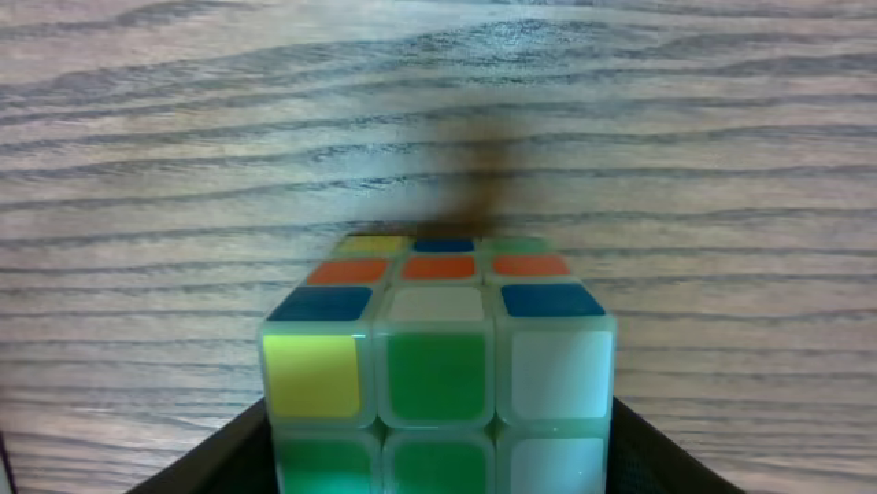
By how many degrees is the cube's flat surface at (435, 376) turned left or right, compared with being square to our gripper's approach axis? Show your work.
Normal (right, down, forward): x=-0.01, y=0.21, z=-0.98
Fingers: x=0.00, y=-0.42, z=0.91
Result: 1° left.

